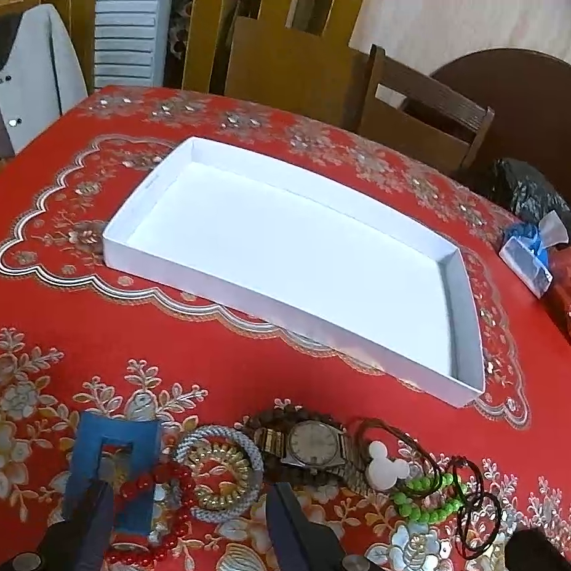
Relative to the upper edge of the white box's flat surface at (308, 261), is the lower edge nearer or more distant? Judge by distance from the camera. Nearer.
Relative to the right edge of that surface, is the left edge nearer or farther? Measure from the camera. Nearer.
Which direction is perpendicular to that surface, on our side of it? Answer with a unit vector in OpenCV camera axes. x=0.32, y=-0.66, z=-0.68
